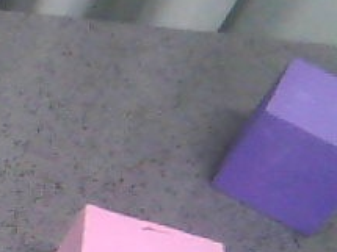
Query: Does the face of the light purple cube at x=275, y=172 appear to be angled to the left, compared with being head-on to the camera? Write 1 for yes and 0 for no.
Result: 1
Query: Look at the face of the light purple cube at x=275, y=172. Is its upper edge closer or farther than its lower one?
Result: closer
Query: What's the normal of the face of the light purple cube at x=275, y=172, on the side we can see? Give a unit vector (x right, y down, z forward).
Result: x=-0.31, y=0.51, z=-0.81
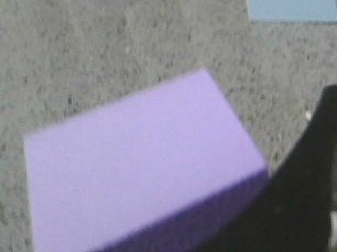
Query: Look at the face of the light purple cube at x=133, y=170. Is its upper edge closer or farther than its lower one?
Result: farther
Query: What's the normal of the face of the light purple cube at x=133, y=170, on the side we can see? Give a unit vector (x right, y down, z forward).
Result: x=-0.24, y=-0.77, z=-0.59
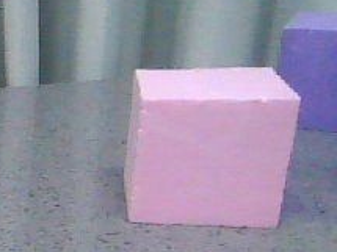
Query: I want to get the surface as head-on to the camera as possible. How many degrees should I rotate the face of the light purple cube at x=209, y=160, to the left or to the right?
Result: turn it left by 7°
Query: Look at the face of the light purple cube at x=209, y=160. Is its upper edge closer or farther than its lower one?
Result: closer
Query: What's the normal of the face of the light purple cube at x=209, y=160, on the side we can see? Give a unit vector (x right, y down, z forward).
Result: x=0.08, y=0.29, z=-0.96
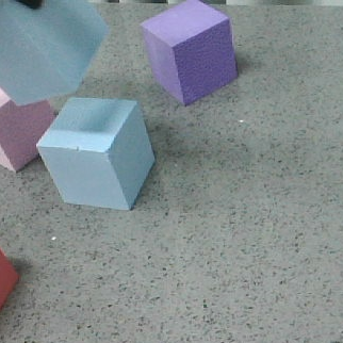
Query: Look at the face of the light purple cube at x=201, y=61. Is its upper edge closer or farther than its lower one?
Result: closer
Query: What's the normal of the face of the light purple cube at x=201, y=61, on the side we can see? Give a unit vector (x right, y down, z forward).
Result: x=0.51, y=0.49, z=-0.71
